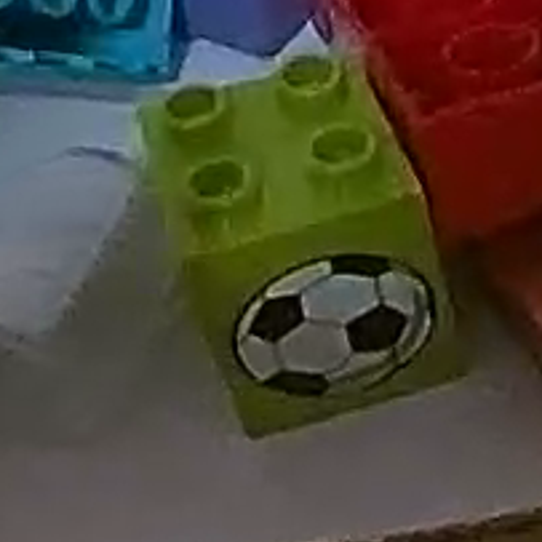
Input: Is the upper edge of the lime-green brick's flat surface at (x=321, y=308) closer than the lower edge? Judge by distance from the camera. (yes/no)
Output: yes
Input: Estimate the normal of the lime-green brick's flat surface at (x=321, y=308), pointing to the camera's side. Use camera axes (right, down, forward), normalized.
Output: x=0.16, y=0.65, z=-0.74
